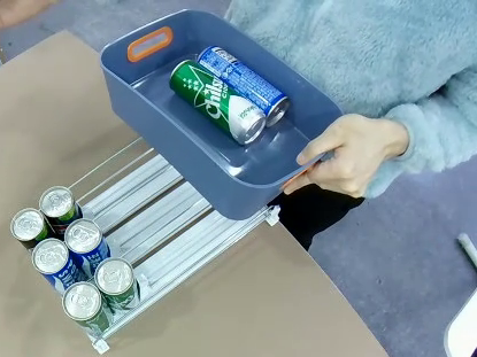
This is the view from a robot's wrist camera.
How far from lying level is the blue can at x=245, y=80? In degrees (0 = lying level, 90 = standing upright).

0 deg.

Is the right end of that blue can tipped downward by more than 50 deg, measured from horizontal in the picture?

No.

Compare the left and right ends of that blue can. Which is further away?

The left end.

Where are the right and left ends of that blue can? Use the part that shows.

x=285, y=113 and x=203, y=50

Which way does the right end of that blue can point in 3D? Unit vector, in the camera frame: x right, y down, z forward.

[0.69, 0.67, -0.28]

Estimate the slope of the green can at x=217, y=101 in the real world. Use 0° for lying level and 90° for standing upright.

1 deg.

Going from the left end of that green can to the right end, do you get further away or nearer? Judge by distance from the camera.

Nearer.

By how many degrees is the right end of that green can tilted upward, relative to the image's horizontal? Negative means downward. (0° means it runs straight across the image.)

-37

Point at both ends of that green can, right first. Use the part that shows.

x=260, y=134 and x=174, y=69

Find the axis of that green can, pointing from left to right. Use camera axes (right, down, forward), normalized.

[0.72, 0.64, -0.27]

